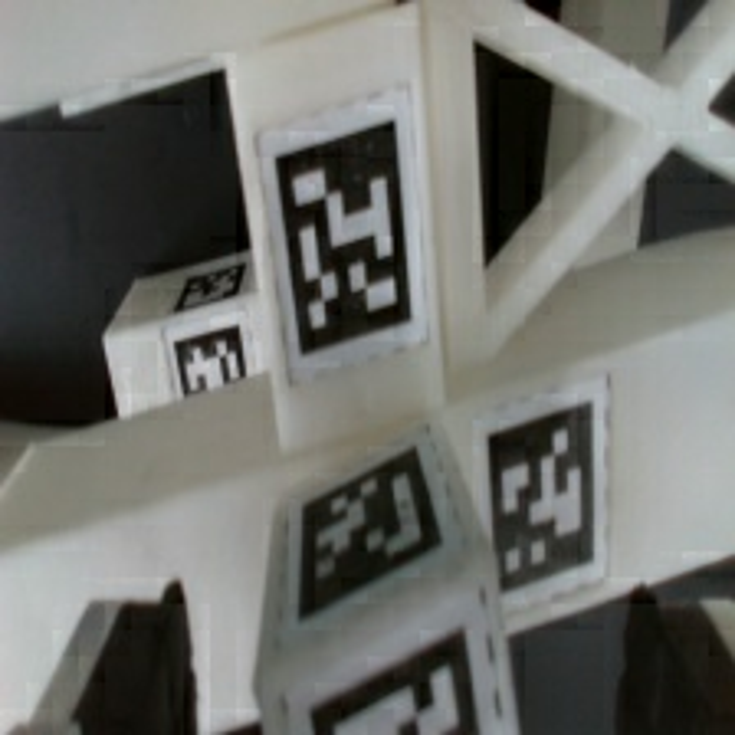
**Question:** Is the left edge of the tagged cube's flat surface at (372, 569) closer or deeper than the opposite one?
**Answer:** Deeper.

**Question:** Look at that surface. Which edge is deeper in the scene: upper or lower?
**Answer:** Upper.

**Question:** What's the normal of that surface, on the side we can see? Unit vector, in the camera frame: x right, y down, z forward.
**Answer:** (-0.30, -0.90, -0.33)

